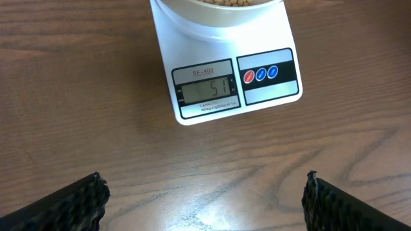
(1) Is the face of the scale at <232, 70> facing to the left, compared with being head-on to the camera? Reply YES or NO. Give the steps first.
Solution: Normal (right, down, forward): x=0.13, y=0.00, z=-0.99
Result: NO
